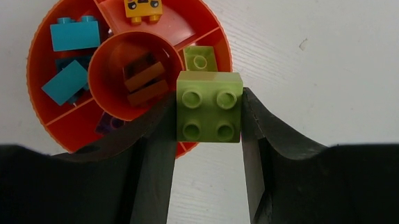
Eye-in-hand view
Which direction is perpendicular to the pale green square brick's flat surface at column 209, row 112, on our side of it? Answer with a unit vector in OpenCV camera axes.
(0.01, 0.37, -0.93)

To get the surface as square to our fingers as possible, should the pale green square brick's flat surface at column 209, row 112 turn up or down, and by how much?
Turn it down by 39°.

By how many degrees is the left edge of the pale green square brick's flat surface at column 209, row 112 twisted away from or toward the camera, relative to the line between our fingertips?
Toward the camera by 5°.

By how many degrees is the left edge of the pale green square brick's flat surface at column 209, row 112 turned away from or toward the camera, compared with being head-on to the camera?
Toward the camera by 3°.

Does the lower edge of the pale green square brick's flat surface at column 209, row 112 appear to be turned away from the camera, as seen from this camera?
Yes.

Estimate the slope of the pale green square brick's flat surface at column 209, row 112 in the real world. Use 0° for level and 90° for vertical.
15°.

